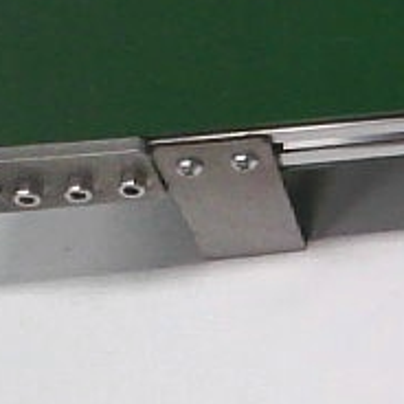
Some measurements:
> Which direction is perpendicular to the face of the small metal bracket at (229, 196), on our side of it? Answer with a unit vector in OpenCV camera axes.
x=-0.06, y=0.85, z=-0.52
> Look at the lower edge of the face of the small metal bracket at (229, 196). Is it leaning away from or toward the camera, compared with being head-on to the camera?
Away
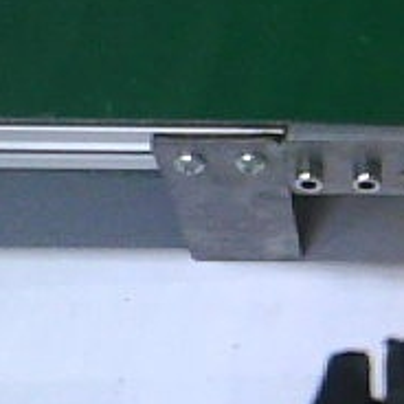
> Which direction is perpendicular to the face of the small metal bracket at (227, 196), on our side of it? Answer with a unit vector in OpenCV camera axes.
x=-0.10, y=0.88, z=-0.46
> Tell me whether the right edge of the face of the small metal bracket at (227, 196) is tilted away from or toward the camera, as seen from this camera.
Toward
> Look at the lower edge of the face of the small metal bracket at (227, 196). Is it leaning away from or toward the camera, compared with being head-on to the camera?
Away
